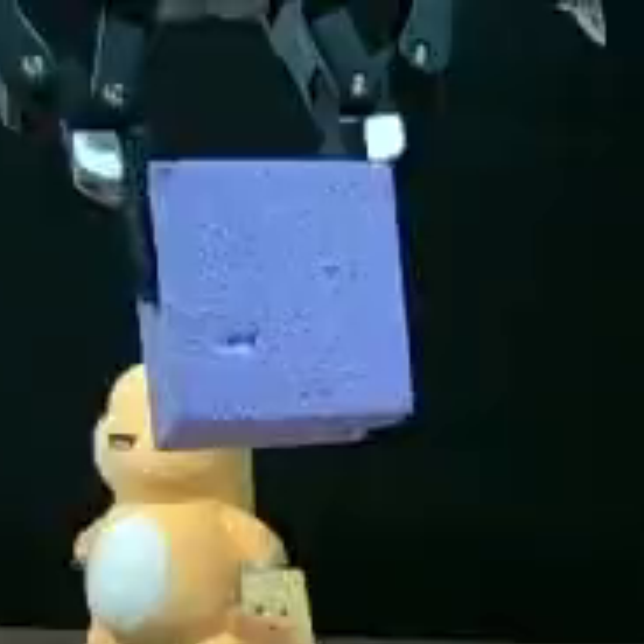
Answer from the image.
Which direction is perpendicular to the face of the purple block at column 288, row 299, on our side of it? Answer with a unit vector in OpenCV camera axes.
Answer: [0.03, -0.36, -0.93]
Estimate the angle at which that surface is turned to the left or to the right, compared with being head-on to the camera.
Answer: 1 degree right
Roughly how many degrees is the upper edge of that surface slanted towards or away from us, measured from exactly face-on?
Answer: 22 degrees away
